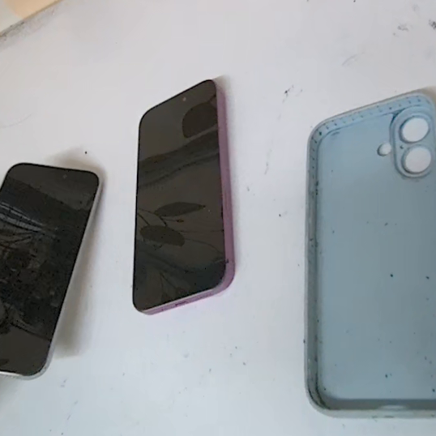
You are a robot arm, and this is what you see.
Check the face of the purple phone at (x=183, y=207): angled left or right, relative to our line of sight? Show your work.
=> Normal (right, down, forward): (-0.55, -0.37, -0.75)
Result: Left
